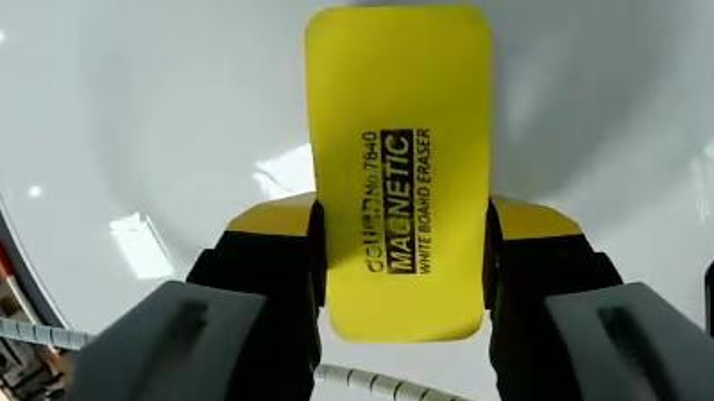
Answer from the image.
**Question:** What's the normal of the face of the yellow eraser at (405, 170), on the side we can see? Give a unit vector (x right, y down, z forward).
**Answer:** [-0.14, 0.37, -0.92]

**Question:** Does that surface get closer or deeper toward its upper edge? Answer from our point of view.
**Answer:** closer

